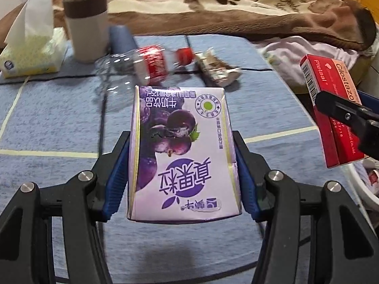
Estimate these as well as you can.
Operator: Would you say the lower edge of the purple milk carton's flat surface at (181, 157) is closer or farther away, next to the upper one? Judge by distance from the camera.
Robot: Closer
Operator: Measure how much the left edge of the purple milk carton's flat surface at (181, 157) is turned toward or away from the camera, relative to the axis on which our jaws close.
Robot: Toward by 4 degrees
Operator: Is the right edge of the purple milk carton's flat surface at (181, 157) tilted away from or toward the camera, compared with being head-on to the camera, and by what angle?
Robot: Away by 5 degrees
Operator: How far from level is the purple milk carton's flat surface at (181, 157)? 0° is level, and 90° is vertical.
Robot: 17 degrees
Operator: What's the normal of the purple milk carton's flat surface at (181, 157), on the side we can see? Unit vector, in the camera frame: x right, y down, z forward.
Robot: x=0.12, y=-0.31, z=-0.94
